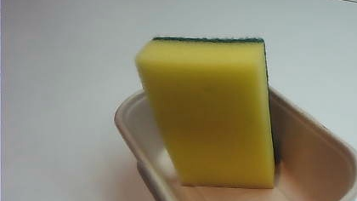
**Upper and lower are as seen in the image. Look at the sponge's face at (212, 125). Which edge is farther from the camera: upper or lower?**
lower

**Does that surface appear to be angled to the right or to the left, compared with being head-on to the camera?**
left

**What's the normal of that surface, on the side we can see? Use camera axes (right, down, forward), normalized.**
x=-0.28, y=0.59, z=-0.76

